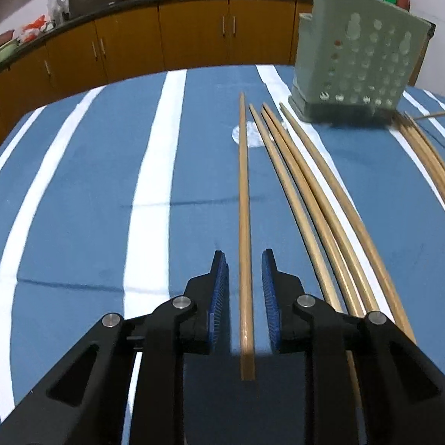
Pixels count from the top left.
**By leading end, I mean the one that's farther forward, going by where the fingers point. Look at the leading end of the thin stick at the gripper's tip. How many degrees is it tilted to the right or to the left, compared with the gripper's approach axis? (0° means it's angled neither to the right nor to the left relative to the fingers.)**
to the left by 1°

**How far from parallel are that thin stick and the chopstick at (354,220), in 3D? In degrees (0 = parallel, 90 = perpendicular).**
13°

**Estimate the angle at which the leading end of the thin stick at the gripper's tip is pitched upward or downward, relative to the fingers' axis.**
upward by 36°

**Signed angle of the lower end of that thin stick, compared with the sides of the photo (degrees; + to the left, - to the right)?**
-1

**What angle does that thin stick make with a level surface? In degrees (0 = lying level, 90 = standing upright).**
0°

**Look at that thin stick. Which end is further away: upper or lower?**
the upper end

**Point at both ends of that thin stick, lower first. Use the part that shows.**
(247,380) and (242,92)

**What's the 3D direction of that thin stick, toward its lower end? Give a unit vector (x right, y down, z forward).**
[-0.04, 0.84, -0.53]

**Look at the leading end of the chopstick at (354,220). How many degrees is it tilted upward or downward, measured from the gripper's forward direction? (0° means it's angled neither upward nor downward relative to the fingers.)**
upward by 37°

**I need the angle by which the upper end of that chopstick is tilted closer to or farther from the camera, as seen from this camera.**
farther from the camera by 29°

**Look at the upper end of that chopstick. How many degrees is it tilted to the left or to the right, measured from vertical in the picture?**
to the left by 29°

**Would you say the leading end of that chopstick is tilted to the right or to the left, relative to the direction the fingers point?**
to the left

